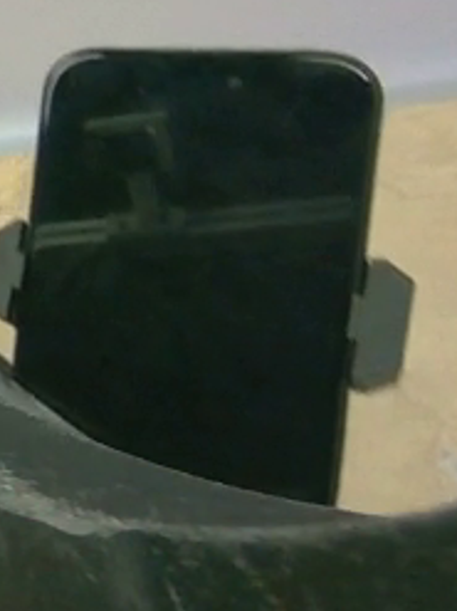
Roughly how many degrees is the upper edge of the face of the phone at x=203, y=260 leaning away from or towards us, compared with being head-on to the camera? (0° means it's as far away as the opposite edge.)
5 deg towards
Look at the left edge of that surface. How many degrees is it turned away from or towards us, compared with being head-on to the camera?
5 deg away
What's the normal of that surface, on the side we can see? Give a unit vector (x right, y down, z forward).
x=-0.07, y=0.13, z=-0.99
